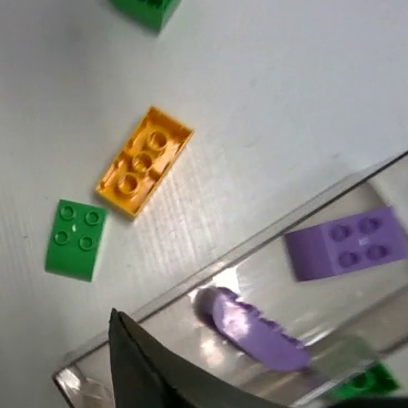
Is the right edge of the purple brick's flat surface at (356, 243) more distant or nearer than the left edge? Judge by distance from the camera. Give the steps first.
Normal (right, down, forward): x=0.14, y=-0.18, z=-0.97
Result: More distant
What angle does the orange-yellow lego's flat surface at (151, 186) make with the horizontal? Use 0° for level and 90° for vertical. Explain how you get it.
Normal (right, down, forward): x=0.04, y=-0.19, z=-0.98
Up: x=0.20, y=-0.16, z=-0.97
Result: 9°
